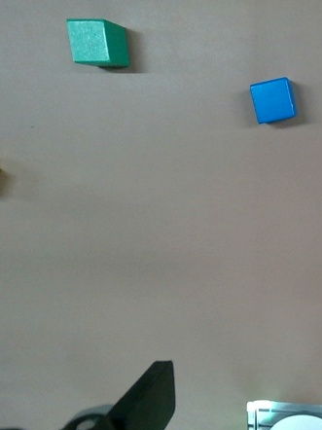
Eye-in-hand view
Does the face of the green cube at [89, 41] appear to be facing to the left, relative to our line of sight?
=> yep
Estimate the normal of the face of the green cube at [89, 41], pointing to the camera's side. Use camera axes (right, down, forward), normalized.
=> x=-0.38, y=0.29, z=-0.88
